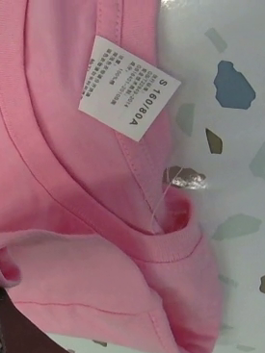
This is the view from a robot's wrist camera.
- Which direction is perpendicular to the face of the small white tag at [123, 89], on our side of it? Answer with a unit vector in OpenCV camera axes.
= [-0.18, 0.32, -0.93]
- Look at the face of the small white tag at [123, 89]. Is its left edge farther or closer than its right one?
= Farther
